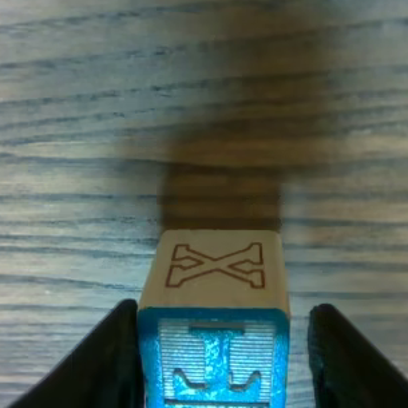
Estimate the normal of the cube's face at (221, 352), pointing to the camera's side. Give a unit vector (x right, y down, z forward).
[-0.08, 0.29, -0.95]
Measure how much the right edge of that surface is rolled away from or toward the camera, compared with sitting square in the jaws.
0 degrees.
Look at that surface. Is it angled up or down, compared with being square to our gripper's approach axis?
Up.
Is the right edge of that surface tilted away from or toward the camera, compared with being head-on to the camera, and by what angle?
Toward by 3 degrees.
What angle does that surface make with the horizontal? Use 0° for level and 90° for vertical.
9 degrees.
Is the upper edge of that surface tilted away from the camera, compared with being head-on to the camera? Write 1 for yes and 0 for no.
0
